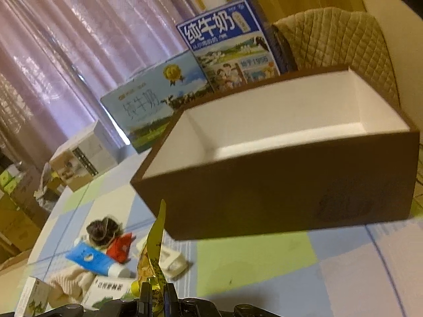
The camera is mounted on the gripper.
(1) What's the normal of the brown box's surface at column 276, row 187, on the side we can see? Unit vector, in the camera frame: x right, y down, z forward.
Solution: [-0.19, 0.57, -0.80]
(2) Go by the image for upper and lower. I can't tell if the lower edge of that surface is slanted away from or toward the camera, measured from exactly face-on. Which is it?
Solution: away
